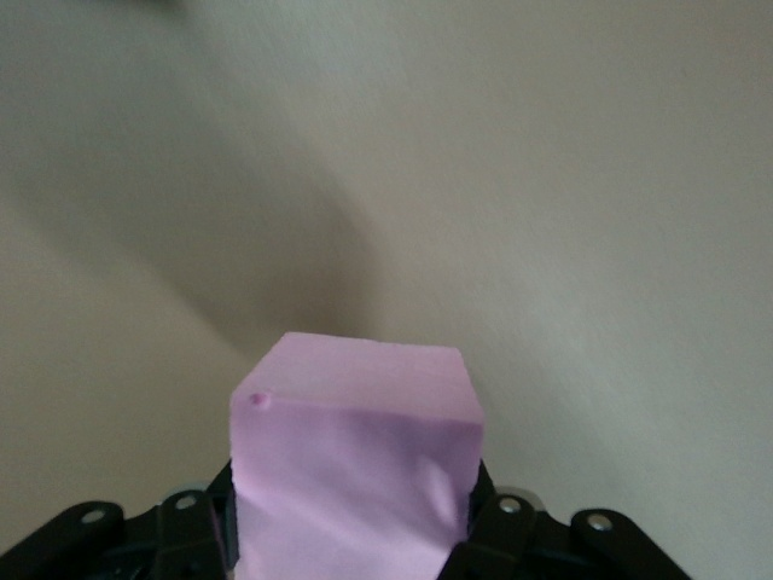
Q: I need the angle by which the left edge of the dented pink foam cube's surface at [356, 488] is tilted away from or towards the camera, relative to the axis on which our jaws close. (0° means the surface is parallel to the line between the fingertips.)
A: away from the camera by 1 degree
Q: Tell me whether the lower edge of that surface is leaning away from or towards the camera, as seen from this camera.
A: away from the camera
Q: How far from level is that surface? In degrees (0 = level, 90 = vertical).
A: 4 degrees
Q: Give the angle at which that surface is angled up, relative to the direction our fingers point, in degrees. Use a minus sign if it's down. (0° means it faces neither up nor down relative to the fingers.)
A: -7
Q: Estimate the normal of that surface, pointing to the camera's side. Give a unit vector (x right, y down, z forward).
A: (-0.02, 0.19, -0.98)
